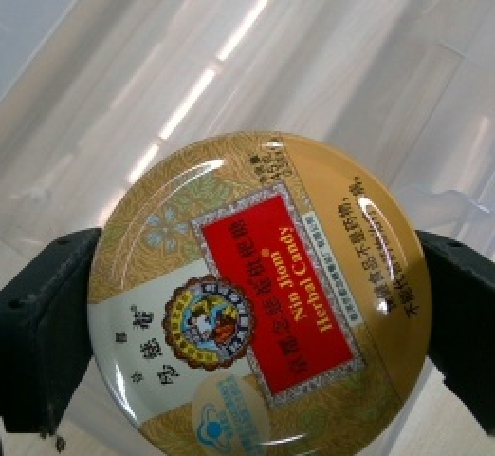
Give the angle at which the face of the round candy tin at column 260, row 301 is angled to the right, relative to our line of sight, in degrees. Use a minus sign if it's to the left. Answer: 6
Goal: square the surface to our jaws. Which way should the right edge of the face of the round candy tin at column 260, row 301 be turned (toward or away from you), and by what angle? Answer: 0°
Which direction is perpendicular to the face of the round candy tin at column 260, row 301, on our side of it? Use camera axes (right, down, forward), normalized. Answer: (0.07, -0.07, -1.00)
